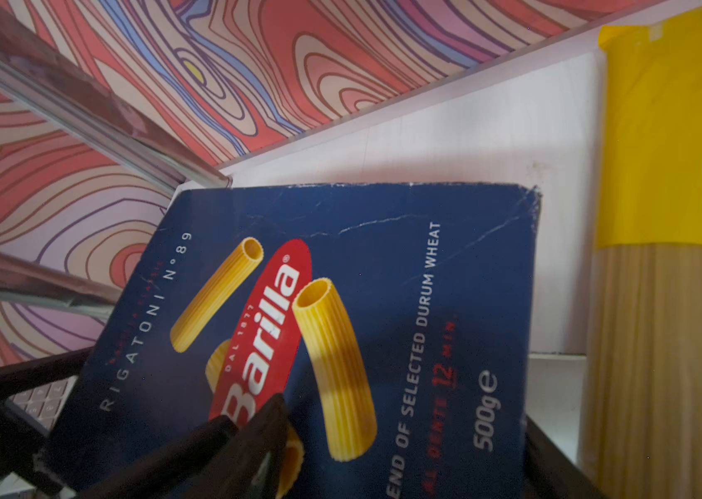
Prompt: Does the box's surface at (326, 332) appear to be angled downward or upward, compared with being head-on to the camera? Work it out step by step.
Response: Normal (right, down, forward): [-0.43, -0.43, -0.79]
Result: upward

